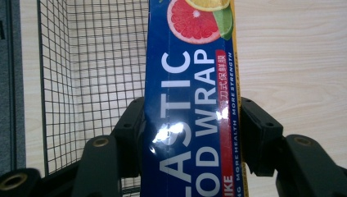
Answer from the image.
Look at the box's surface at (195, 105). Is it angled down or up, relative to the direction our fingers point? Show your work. Normal (right, down, forward): x=-0.05, y=-0.22, z=-0.97
Fingers: x=0.00, y=-0.30, z=0.95
Result: Up.
